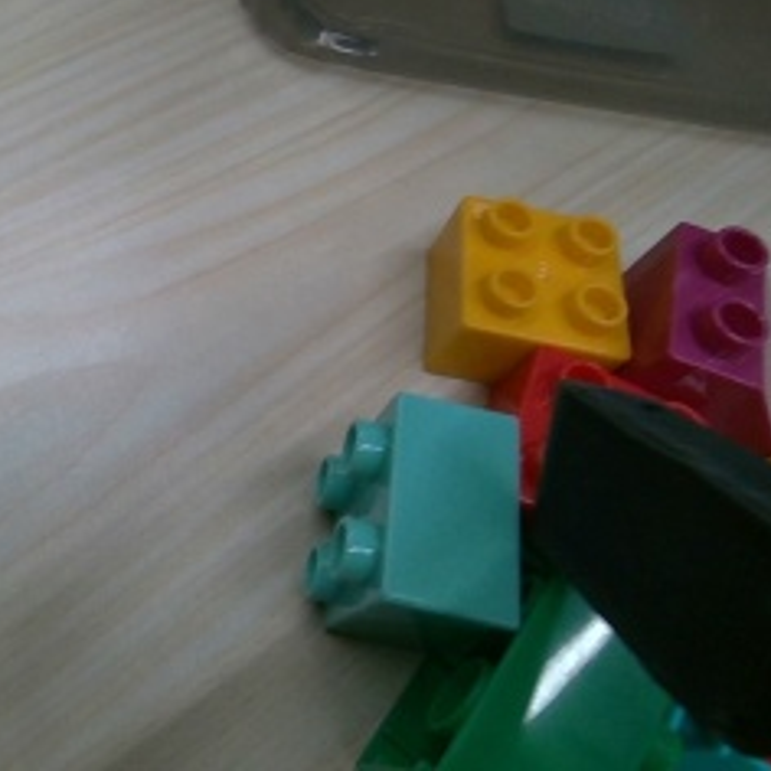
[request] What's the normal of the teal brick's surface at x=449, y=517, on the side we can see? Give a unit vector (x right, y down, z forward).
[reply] x=0.32, y=-0.42, z=-0.85
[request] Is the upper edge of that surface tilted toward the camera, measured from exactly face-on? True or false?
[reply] False
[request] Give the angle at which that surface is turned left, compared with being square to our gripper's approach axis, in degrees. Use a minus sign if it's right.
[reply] -6
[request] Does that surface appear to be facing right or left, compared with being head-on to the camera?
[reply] Right
